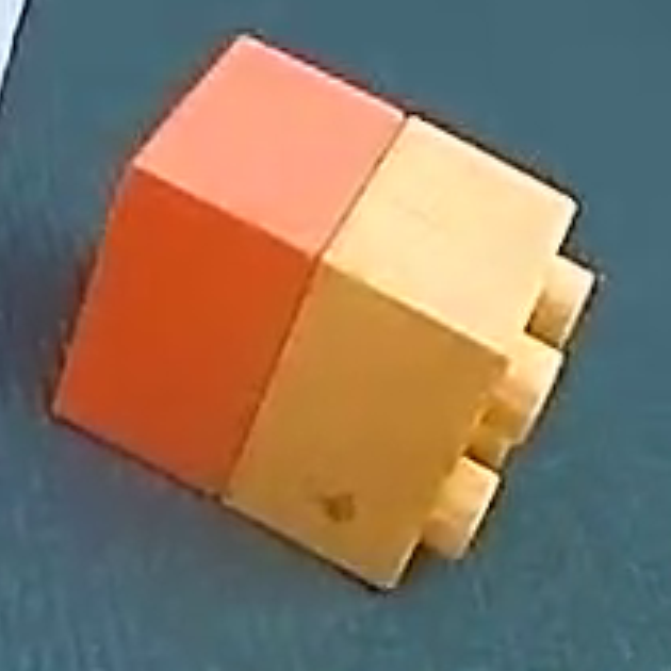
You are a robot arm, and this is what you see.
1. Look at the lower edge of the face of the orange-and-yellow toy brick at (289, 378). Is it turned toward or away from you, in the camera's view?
away
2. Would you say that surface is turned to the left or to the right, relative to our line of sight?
left
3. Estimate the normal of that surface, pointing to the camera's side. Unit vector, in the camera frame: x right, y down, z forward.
(-0.29, 0.48, -0.82)
